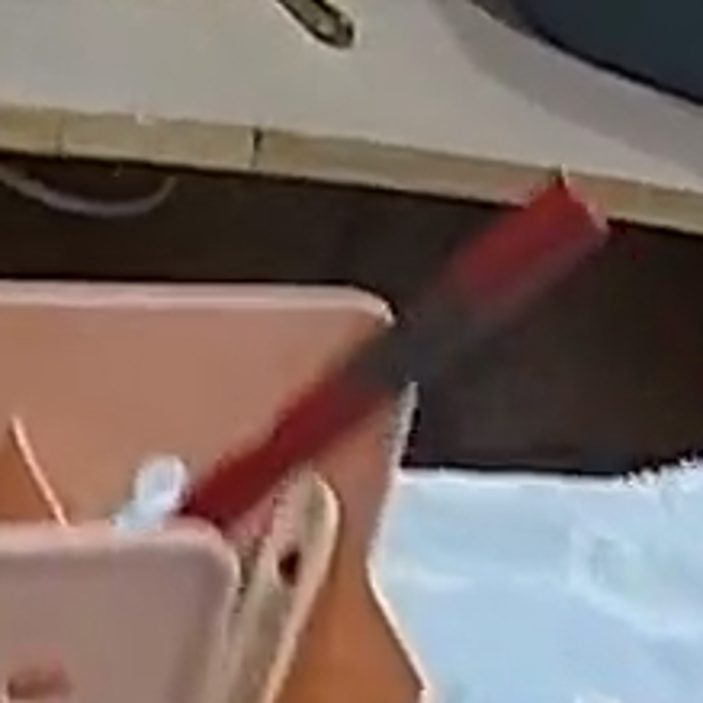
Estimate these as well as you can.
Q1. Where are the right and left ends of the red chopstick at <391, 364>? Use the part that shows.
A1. <591, 199> and <185, 525>

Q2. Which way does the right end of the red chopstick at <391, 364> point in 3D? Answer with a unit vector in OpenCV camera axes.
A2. [0.72, -0.56, -0.42]

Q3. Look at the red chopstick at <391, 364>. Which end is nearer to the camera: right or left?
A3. The right end.

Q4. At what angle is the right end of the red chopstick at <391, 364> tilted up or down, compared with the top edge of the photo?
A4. 39° up.

